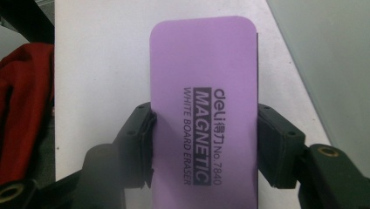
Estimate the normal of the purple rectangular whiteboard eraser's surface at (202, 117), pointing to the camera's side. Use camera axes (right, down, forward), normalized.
x=-0.16, y=0.04, z=-0.99

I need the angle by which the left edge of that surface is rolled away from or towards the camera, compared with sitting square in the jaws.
Away from the camera by 10°.

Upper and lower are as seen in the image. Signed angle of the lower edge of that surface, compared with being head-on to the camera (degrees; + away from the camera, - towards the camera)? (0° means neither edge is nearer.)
6

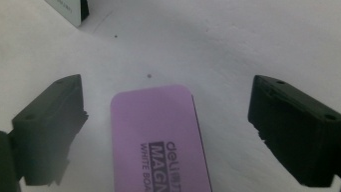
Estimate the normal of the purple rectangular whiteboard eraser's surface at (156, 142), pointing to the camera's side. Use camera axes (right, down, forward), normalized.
x=0.02, y=-0.31, z=-0.95

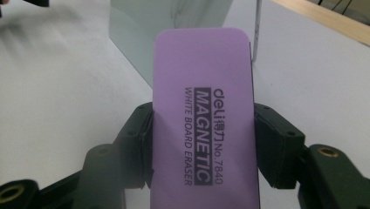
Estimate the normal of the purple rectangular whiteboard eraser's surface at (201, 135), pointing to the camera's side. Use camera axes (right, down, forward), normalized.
x=-0.10, y=-0.07, z=-0.99

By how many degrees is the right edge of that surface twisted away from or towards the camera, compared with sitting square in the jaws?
Towards the camera by 6°.

